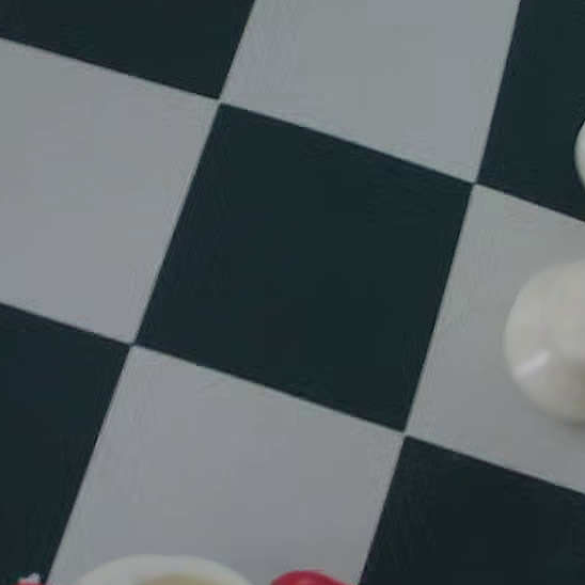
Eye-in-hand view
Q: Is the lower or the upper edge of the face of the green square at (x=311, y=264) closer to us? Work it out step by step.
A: Normal (right, down, forward): x=0.06, y=-0.31, z=-0.95
Result: lower
